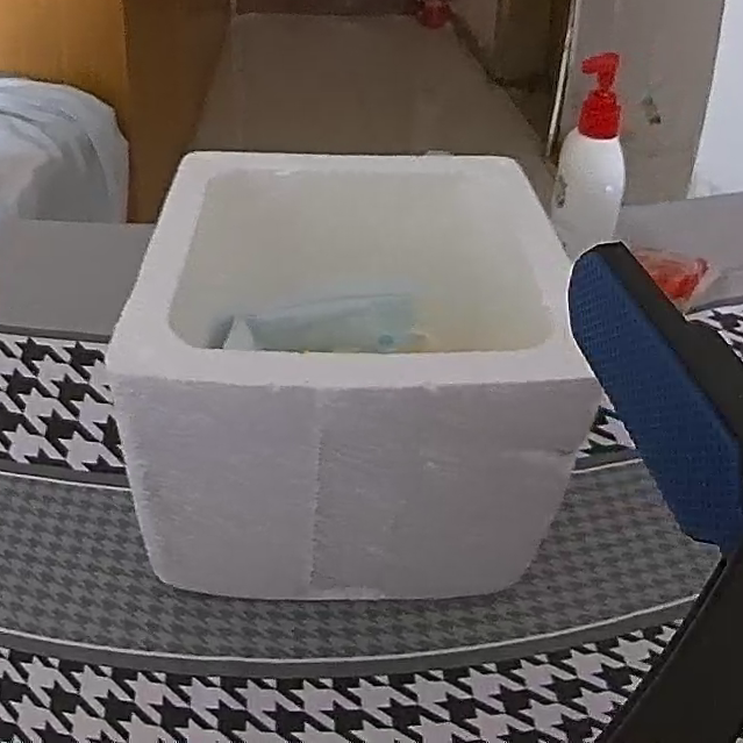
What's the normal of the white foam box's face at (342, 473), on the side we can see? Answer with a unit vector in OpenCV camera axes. [0.05, 0.69, -0.72]
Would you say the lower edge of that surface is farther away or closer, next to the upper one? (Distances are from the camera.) farther away
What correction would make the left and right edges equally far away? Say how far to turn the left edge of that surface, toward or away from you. turn it away from me by 1°
